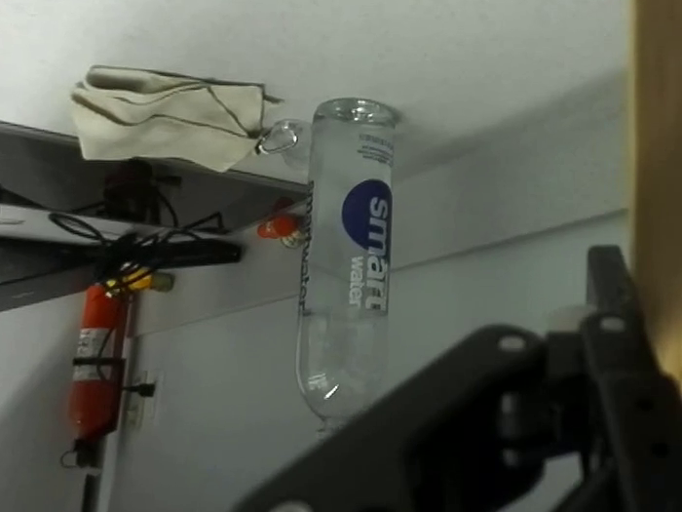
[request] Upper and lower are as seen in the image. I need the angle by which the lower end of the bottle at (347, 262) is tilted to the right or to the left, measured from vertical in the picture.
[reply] 2° left
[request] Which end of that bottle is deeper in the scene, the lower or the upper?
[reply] Upper
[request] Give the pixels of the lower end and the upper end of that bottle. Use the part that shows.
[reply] (340, 434) and (354, 98)
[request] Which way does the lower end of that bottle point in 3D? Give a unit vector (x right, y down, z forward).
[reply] (-0.03, 0.99, -0.16)
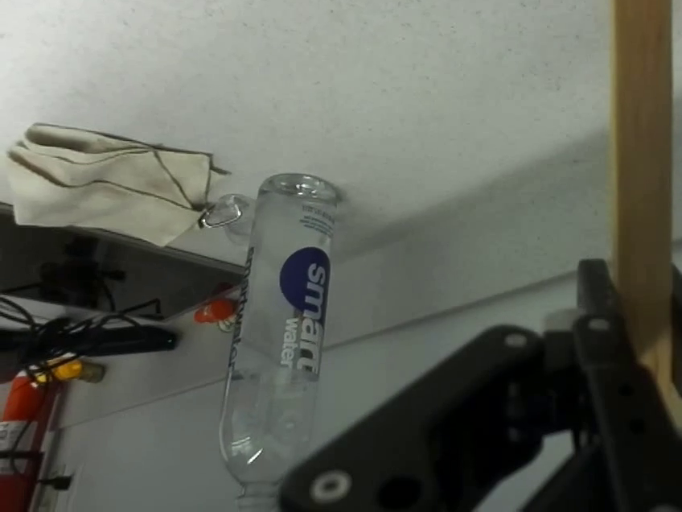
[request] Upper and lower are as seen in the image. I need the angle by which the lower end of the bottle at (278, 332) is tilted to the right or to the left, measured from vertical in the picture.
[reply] 8° left
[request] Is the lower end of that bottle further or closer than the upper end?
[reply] Closer
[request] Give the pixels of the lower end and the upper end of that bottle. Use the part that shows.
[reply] (251, 510) and (301, 174)
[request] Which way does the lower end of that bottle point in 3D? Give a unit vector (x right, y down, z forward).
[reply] (-0.09, 0.93, -0.34)
